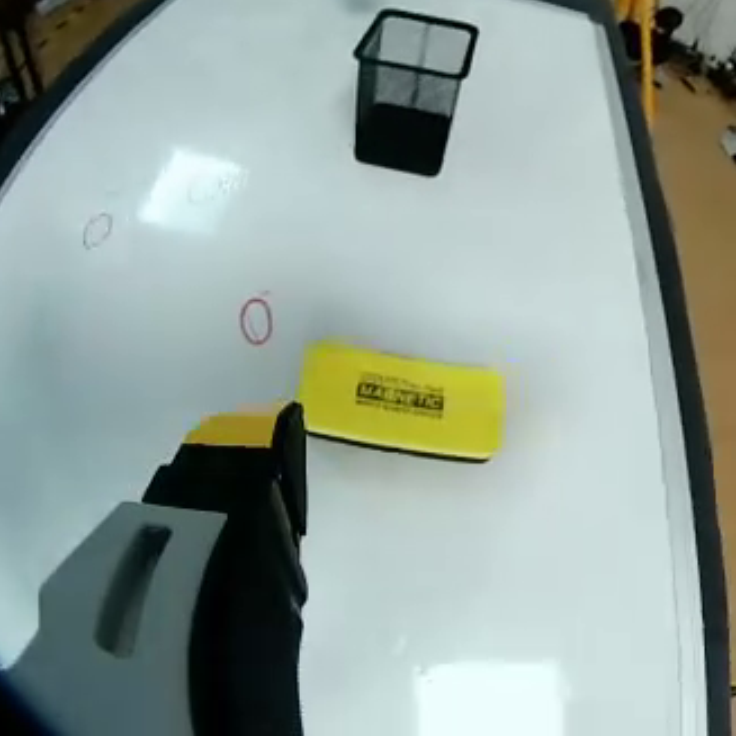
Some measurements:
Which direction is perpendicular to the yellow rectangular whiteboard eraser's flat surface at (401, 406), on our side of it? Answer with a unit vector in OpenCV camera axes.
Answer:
[-0.05, -0.31, -0.95]
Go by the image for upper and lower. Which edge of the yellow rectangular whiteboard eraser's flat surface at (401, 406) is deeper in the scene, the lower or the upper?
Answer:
the upper edge
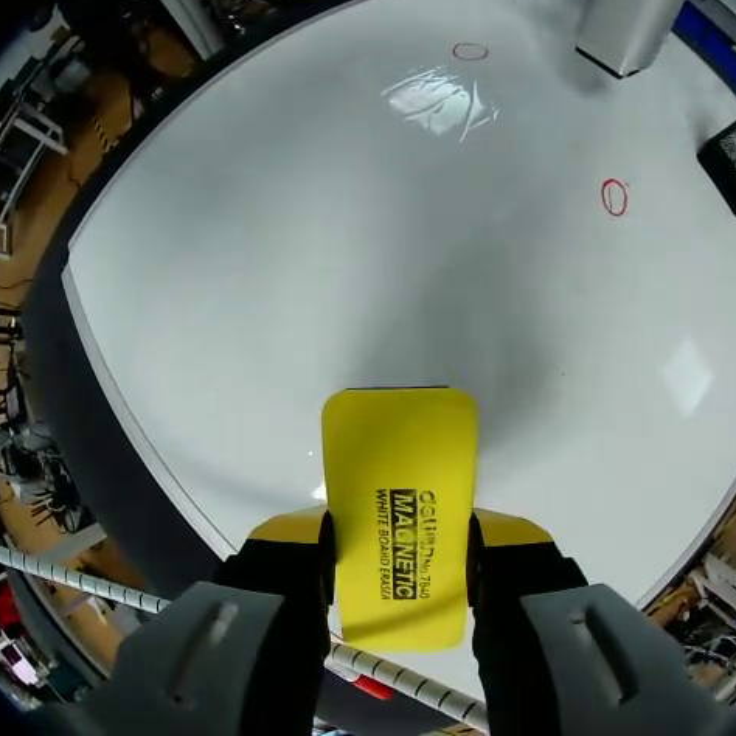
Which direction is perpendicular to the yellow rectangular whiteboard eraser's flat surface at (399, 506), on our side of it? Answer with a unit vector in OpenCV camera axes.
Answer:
[-0.14, -0.08, -0.99]
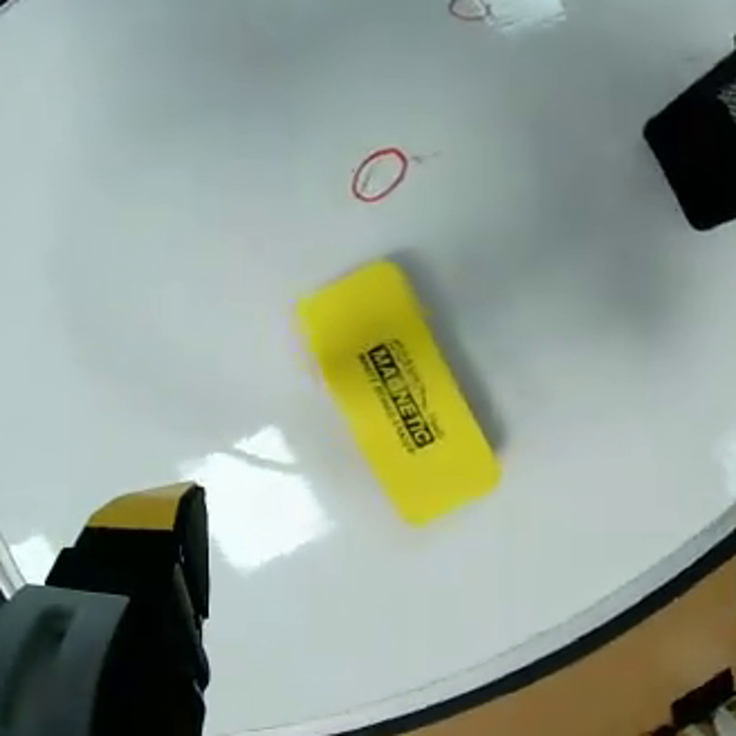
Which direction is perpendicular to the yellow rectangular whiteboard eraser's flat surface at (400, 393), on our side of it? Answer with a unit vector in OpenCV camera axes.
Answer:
[-0.10, 0.07, -0.99]
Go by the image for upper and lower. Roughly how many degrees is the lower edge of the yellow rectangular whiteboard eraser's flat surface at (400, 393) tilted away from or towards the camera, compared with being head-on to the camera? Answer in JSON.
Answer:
{"direction": "away", "degrees": 7}
